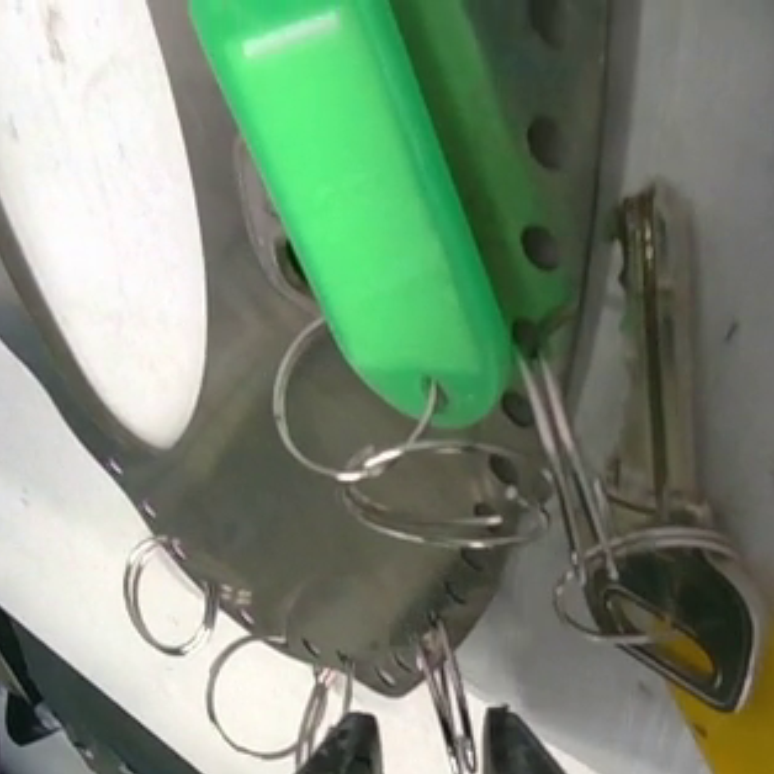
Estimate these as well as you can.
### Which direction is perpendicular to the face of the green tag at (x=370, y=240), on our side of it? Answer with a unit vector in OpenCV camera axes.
x=-0.42, y=0.57, z=-0.71

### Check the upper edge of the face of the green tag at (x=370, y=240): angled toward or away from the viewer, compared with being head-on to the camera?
toward the viewer

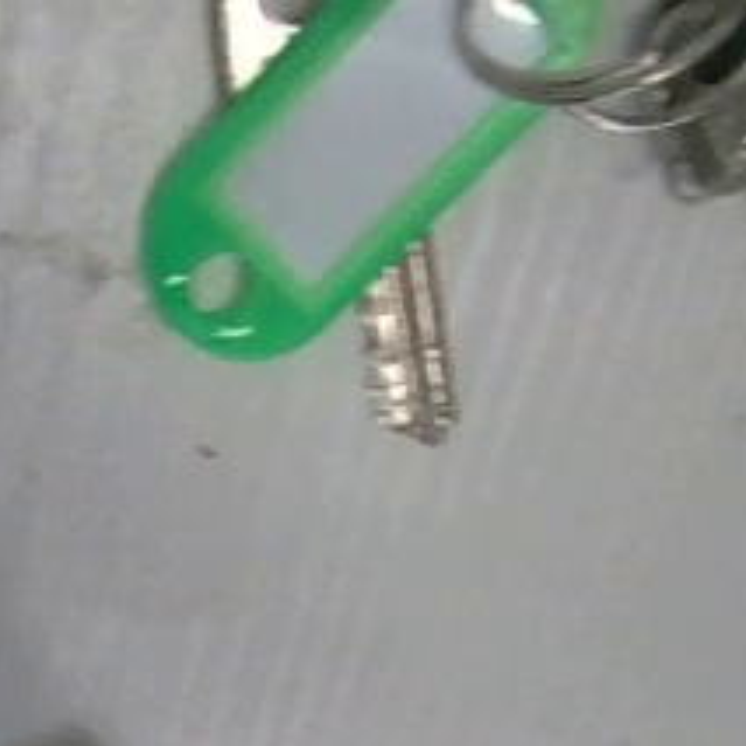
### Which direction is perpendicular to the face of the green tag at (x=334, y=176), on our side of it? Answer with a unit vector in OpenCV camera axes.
x=0.40, y=0.30, z=-0.87

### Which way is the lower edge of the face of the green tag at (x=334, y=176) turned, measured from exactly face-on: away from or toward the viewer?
away from the viewer

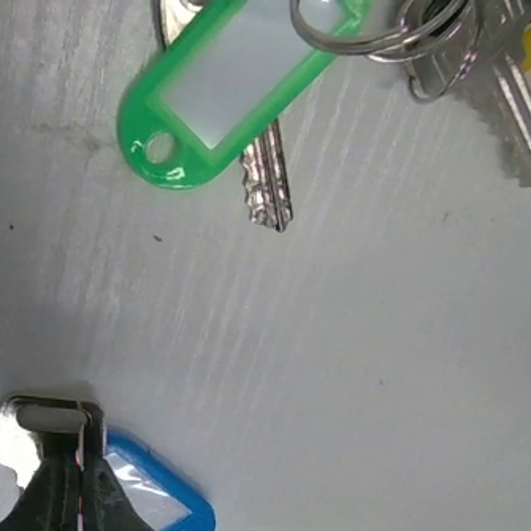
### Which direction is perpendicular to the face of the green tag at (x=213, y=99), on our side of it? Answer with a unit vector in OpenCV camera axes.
x=0.42, y=0.32, z=-0.85

